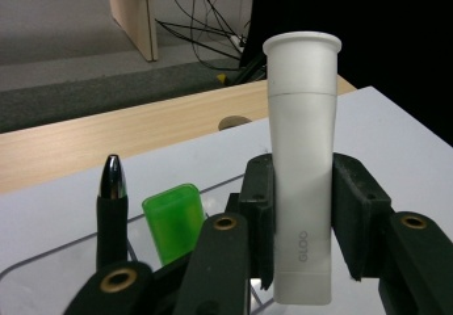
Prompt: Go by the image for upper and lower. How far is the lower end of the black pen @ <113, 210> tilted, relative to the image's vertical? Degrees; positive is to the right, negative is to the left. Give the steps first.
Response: Ends: lower <112, 267>; upper <114, 155>
Result: -1

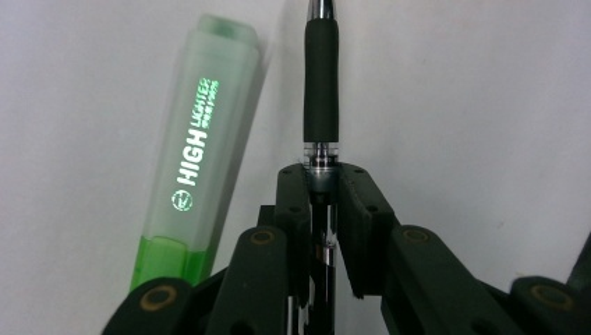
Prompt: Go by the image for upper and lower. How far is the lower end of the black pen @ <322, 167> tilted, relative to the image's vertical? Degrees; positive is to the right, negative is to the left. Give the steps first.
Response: Ends: lower <324, 334>; upper <319, 0>
Result: 1

